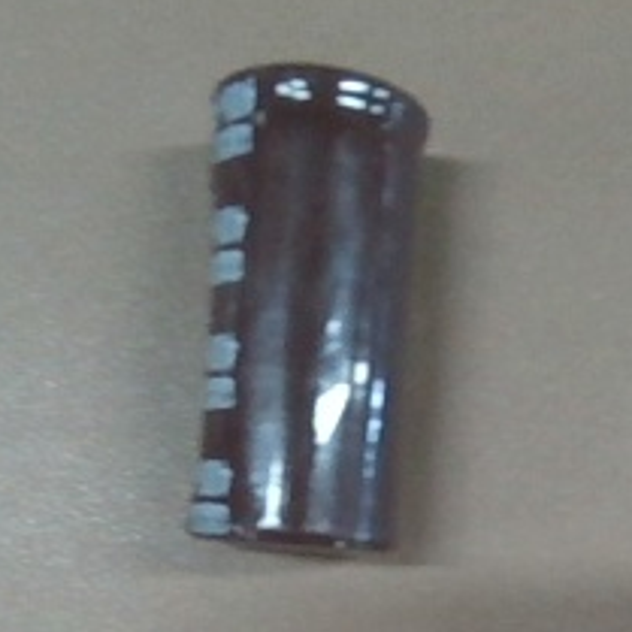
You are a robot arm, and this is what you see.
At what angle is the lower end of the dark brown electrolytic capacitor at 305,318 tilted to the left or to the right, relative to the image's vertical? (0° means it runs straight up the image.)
6° left
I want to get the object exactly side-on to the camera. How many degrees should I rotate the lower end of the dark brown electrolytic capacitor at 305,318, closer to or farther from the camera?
turn it 12° farther from the camera
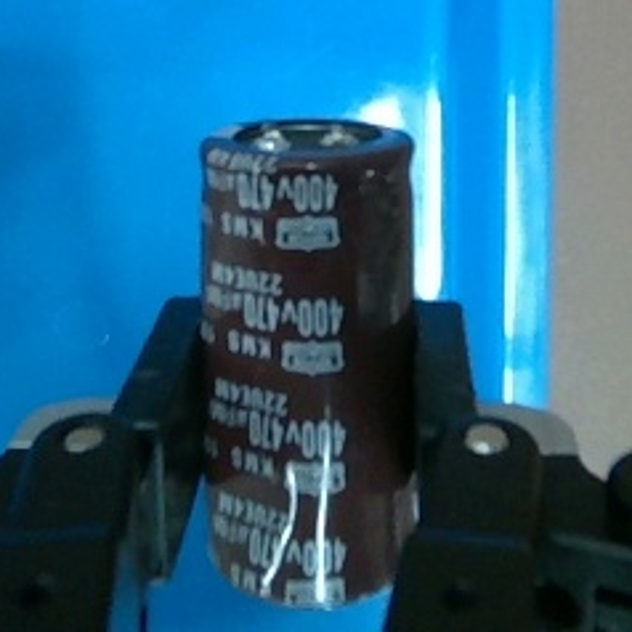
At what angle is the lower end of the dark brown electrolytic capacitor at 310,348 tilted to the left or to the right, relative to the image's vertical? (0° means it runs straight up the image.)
1° right
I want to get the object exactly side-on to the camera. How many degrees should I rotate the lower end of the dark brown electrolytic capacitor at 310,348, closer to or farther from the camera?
turn it 20° closer to the camera
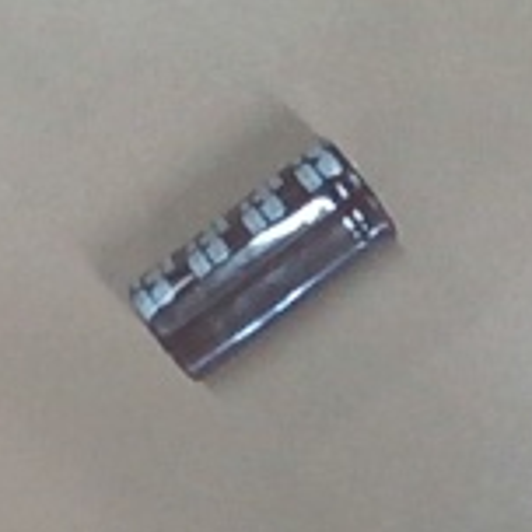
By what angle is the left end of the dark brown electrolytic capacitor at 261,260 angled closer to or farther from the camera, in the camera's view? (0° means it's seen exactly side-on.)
2° farther
